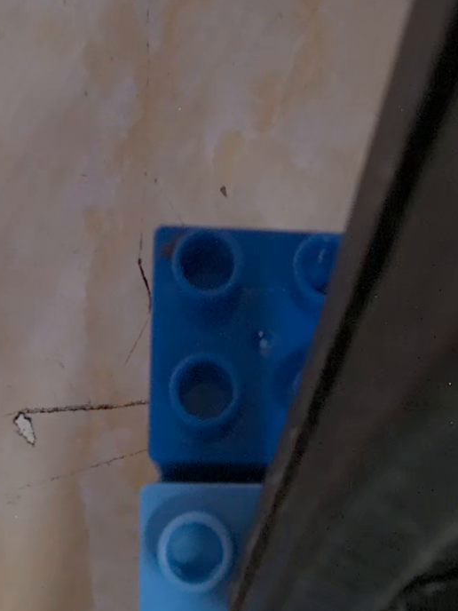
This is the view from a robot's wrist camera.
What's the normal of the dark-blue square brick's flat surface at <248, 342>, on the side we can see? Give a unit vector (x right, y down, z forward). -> [-0.02, -0.36, -0.93]
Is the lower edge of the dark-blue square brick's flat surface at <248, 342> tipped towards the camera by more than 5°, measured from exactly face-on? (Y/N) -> Y
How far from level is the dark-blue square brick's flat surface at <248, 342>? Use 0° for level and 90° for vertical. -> 5°
